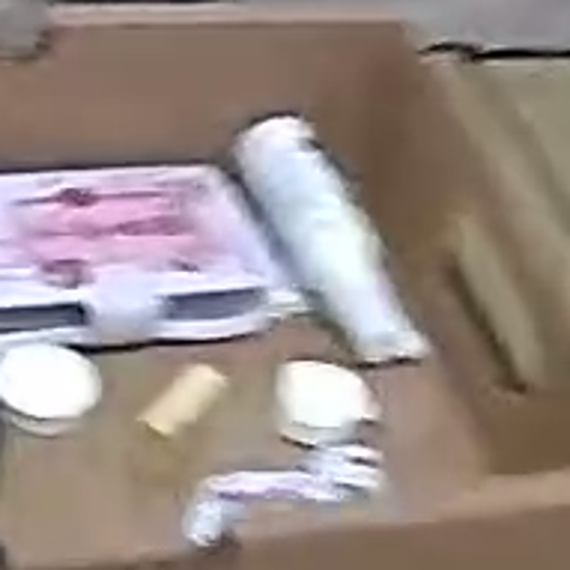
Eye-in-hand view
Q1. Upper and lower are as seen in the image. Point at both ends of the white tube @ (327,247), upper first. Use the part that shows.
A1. (252,125) and (400,370)

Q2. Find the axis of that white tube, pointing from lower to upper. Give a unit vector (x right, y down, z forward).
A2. x=-0.44, y=-0.75, z=0.50

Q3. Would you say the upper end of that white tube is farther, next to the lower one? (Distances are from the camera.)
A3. yes

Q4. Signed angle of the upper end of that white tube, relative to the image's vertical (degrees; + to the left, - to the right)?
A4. 31

